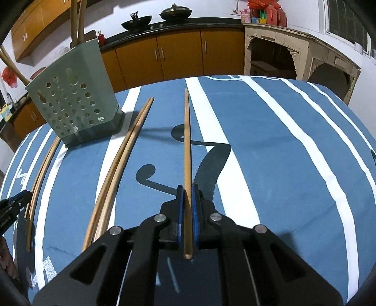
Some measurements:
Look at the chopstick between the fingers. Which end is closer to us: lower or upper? Lower
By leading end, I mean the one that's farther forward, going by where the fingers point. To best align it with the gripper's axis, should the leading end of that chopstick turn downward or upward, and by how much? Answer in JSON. {"turn": "down", "degrees": 34}
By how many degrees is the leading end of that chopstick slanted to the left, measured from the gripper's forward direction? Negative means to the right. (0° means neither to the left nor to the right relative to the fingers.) 1
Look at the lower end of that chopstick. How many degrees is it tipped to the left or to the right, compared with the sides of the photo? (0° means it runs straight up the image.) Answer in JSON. {"direction": "right", "degrees": 1}
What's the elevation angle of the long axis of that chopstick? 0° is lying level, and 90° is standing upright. 1 degree
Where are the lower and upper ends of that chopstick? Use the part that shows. x=188, y=259 and x=187, y=88
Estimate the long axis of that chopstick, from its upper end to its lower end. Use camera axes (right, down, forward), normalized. (0.01, 0.75, -0.66)
